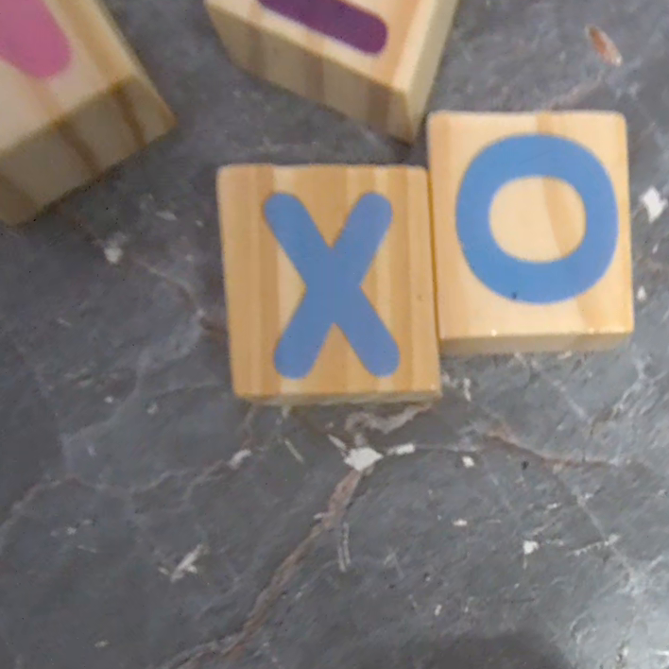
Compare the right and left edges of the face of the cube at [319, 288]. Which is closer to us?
the right edge
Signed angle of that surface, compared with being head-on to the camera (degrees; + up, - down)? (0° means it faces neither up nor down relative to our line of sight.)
15
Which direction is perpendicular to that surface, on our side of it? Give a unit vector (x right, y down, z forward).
x=-0.17, y=-0.20, z=-0.96
